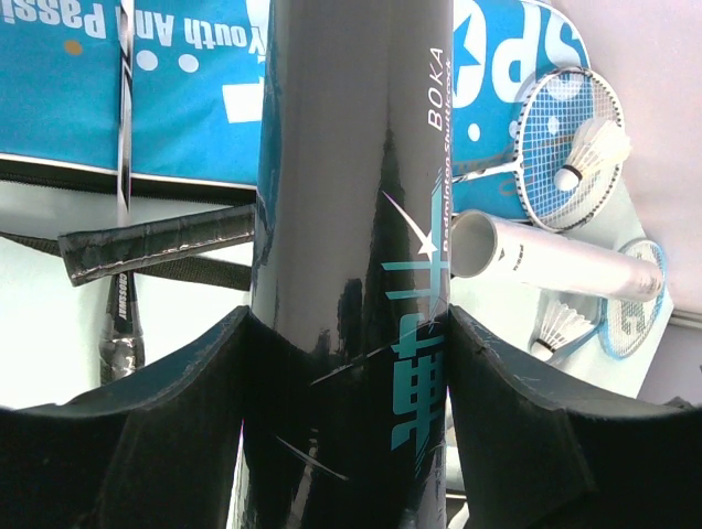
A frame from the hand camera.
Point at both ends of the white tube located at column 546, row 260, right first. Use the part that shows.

column 662, row 289 and column 449, row 237

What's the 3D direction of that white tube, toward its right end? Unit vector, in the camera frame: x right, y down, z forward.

(0.81, 0.13, 0.57)

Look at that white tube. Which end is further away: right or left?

right

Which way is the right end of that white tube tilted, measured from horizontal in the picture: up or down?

down

